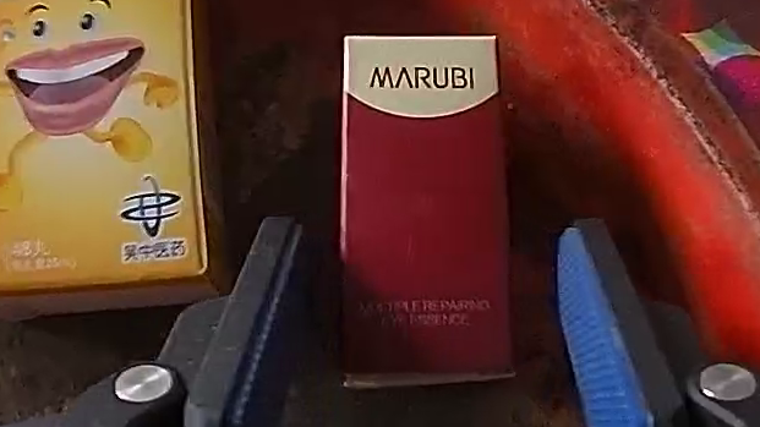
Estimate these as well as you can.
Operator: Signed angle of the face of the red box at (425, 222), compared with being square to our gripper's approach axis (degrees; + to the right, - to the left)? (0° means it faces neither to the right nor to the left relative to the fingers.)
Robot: 5
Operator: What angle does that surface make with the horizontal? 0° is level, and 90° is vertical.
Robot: 2°
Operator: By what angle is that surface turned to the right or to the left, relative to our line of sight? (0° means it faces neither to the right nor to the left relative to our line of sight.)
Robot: 4° right
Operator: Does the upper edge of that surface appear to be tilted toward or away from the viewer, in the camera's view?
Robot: Away
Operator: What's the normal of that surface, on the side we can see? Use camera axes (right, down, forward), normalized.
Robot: [0.01, -0.22, -0.98]
